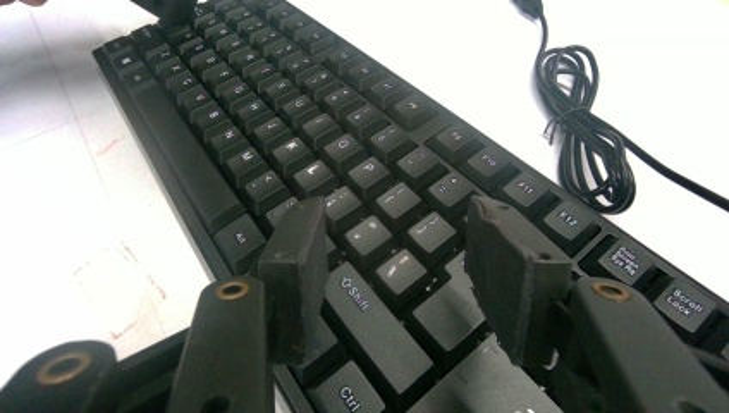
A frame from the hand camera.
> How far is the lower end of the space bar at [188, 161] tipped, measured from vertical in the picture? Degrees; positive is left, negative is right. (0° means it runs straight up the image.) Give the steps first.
Ends: lower [227, 225]; upper [144, 89]
Result: -31
